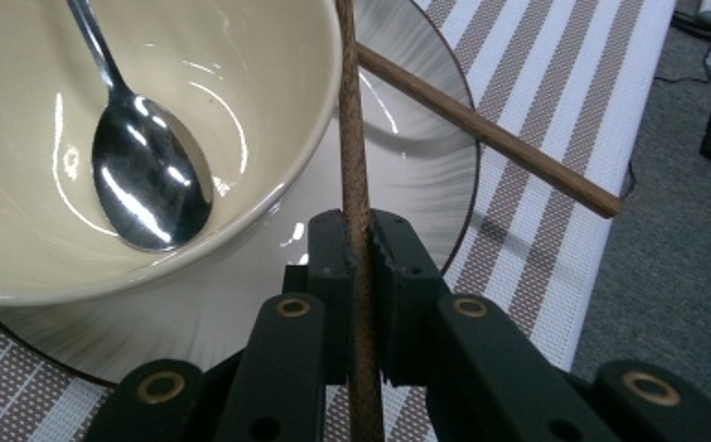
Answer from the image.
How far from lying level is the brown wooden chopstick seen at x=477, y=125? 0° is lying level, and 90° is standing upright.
0°

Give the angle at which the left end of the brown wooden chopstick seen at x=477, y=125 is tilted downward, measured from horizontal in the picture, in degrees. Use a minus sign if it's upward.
-31

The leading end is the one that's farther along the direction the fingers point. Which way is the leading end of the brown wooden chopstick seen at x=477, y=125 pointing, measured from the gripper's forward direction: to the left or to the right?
left

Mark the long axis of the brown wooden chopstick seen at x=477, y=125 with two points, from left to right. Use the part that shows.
x=354, y=50 and x=618, y=212

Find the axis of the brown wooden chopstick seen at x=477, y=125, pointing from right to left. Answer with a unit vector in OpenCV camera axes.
(-0.83, -0.55, 0.03)

